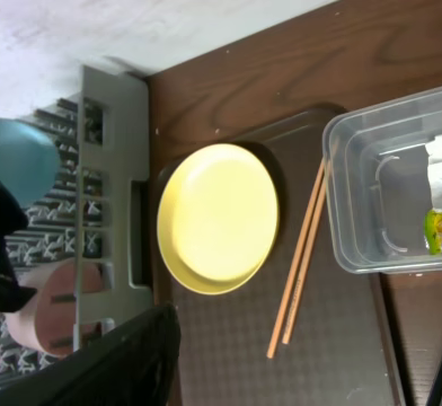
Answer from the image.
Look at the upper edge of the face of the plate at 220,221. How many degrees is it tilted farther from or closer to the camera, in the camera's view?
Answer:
farther from the camera by 6 degrees
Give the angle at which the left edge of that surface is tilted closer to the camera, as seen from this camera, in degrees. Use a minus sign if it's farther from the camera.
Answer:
-39
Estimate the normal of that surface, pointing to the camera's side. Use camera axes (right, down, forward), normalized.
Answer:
(-0.62, -0.13, -0.77)
